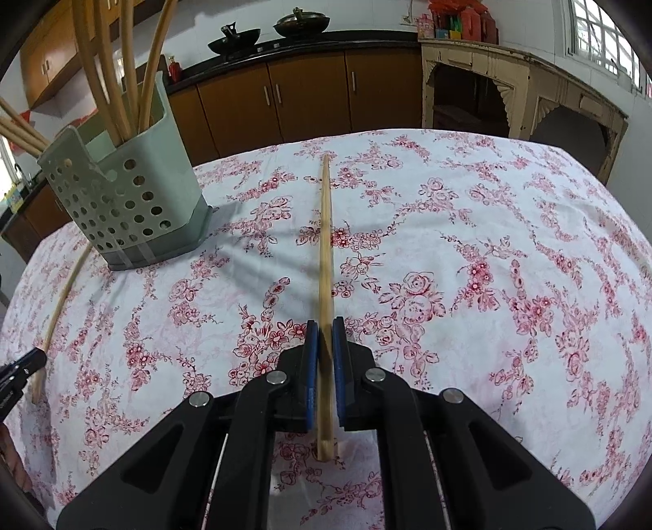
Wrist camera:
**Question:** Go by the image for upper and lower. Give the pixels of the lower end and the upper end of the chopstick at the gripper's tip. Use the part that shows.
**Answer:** [325, 461] and [326, 154]

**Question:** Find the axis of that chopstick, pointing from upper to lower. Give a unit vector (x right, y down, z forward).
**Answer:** (0.00, 0.75, -0.66)

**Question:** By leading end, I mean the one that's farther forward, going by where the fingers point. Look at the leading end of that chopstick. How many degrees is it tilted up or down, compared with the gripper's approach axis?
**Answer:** Up by 34 degrees

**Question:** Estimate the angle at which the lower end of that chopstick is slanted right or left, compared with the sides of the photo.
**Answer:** 0 degrees

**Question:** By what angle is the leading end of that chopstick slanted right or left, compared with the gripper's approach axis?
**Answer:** 0 degrees

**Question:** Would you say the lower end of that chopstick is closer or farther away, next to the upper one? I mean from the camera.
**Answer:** Closer

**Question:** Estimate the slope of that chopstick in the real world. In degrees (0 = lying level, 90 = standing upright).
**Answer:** 1 degree

